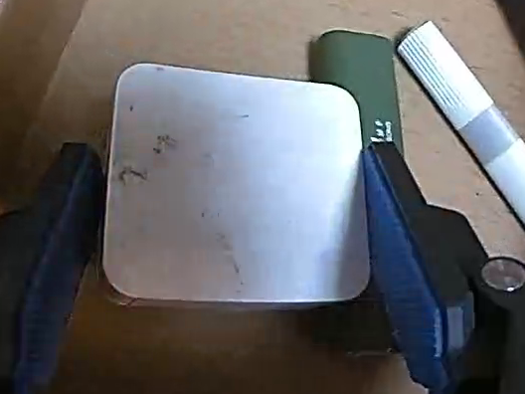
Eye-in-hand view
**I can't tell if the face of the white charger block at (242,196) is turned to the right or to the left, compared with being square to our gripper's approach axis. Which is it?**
Right

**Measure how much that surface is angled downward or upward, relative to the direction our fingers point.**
43° up

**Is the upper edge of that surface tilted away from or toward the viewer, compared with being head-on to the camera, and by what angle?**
9° away

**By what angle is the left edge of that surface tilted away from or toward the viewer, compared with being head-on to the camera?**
15° toward

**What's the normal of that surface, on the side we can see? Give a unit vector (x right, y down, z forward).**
x=0.28, y=-0.15, z=-0.95

